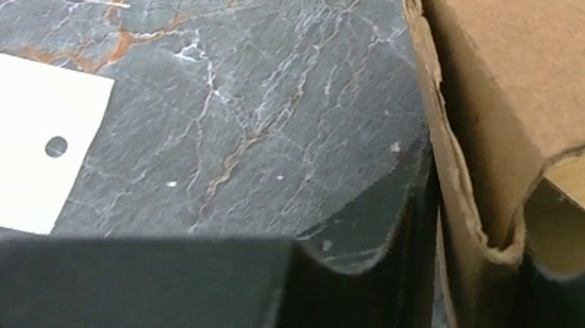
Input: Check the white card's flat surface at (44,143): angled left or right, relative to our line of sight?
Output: left
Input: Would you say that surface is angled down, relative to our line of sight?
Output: no
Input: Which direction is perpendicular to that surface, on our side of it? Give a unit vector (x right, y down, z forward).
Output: x=-0.16, y=-0.15, z=-0.98
